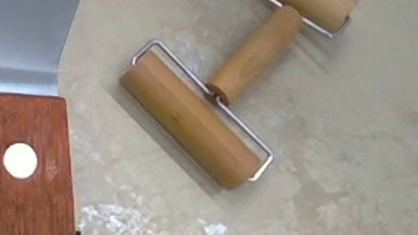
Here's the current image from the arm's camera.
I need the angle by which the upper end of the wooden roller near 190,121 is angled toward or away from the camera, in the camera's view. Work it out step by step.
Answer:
Ends: upper 133,64; lower 248,180
Axis, lower to upper (right, down, forward): [-0.69, -0.72, -0.11]
Result: 6° toward the camera
